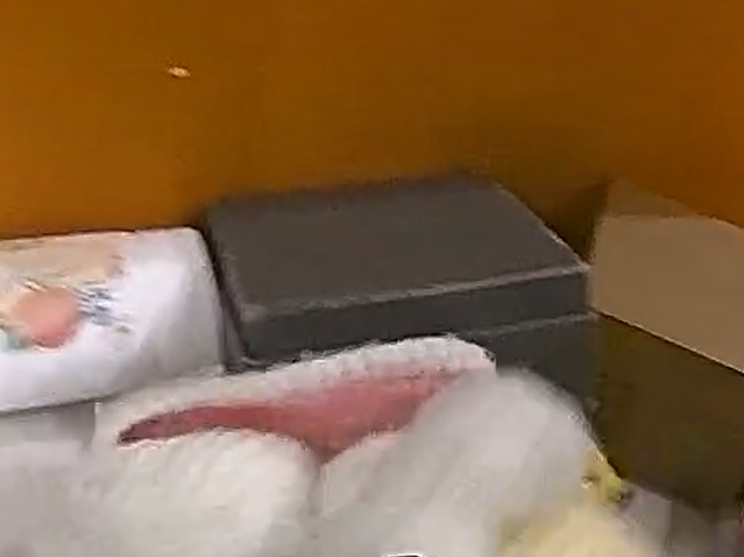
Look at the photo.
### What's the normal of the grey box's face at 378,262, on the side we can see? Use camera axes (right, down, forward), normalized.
[-0.05, -0.89, -0.45]

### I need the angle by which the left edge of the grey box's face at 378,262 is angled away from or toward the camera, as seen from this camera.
away by 6 degrees

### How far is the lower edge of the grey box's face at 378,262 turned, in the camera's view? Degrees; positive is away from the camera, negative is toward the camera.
-64

